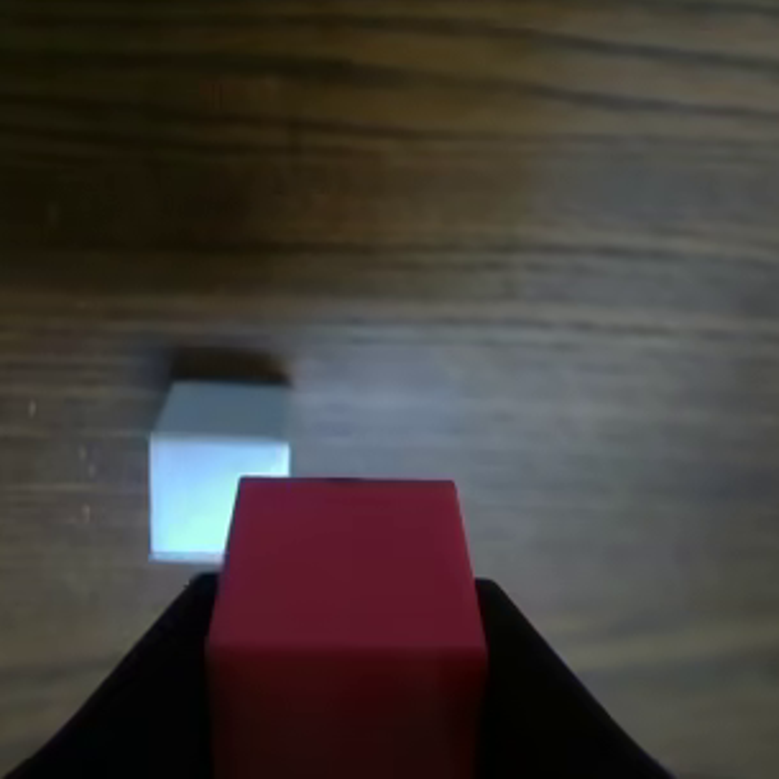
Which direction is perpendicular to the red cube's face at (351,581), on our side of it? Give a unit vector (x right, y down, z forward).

(0.06, -0.86, -0.51)

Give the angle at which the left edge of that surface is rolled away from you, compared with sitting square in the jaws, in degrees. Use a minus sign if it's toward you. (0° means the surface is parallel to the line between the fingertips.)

-3

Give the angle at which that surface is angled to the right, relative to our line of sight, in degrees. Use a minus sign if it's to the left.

3

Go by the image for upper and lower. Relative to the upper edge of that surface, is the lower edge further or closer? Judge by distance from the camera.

closer

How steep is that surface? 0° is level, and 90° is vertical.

82°

